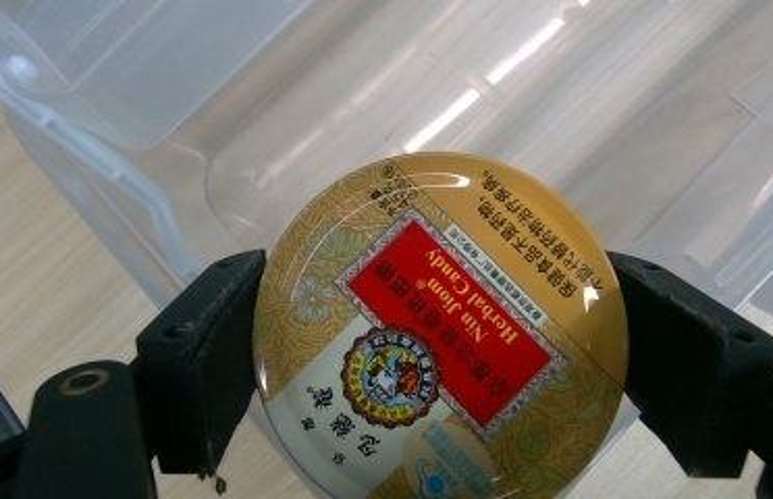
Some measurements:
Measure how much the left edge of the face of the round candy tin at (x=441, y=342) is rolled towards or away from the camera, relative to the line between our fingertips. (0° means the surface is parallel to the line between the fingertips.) 2 degrees away
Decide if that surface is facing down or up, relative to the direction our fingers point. up
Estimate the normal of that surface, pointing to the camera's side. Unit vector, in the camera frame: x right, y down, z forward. x=-0.04, y=-0.07, z=-1.00
